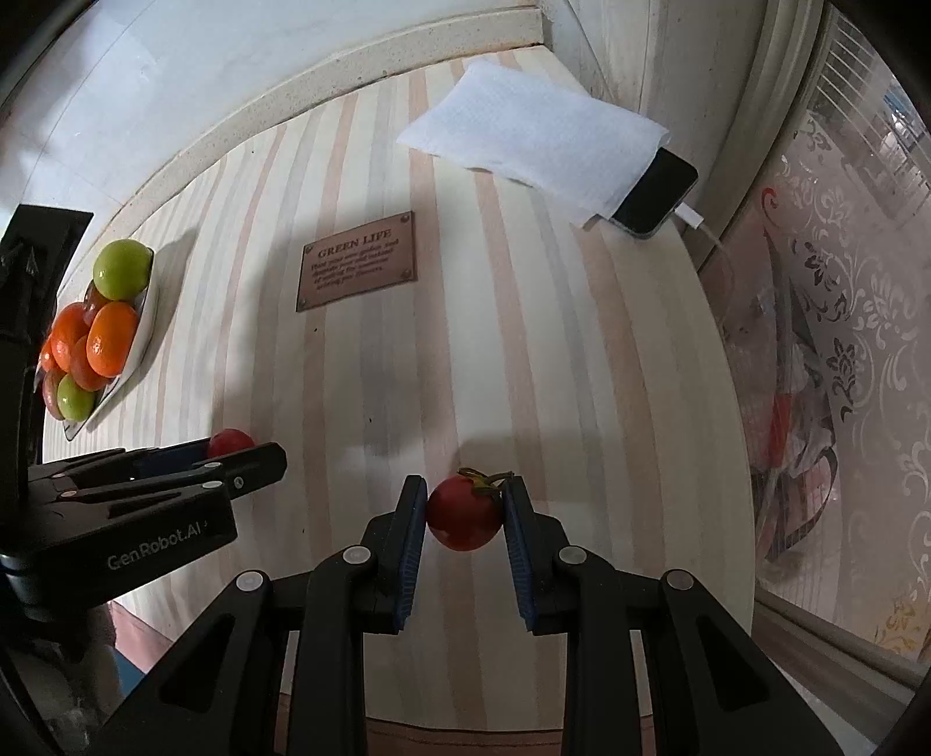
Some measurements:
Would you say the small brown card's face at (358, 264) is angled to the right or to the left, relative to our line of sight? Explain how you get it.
Normal (right, down, forward): (-0.21, -0.24, -0.95)
Result: To the left.

